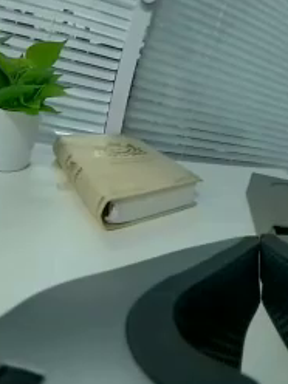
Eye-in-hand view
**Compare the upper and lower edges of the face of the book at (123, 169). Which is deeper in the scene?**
Upper

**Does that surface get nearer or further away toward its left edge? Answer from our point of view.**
Nearer

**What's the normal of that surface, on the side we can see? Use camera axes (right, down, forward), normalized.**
(0.12, -0.87, -0.48)

